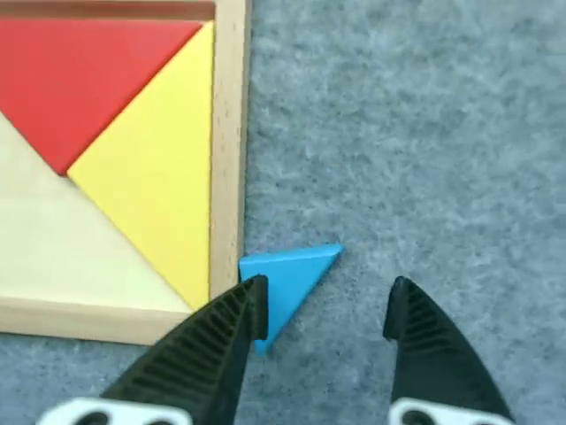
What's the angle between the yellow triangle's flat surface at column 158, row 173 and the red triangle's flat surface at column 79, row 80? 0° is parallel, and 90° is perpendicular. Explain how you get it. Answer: Normal (right, down, forward): (-0.13, 0.14, -0.98)
Other normal: (-0.15, 0.12, -0.98)
Result: 2 degrees.
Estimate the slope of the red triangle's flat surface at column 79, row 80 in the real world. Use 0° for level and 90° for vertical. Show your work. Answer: Normal (right, down, forward): (-0.15, 0.12, -0.98)
Up: (-0.13, 0.14, -0.98)
Result: 1 degree.
